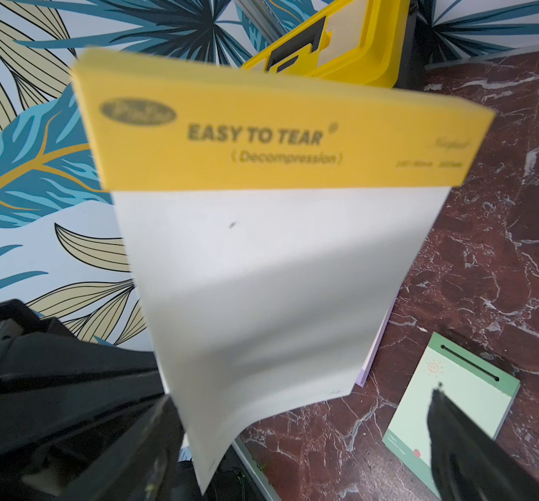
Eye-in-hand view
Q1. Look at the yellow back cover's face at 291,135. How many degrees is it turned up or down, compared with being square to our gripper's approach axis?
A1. down by 10 degrees

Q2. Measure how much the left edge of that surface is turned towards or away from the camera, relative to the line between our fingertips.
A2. towards by 16 degrees

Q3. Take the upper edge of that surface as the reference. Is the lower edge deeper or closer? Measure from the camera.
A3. deeper

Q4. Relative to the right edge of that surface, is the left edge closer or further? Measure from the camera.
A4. closer

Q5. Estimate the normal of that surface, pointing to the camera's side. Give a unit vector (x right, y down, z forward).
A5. (0.17, 0.59, -0.79)

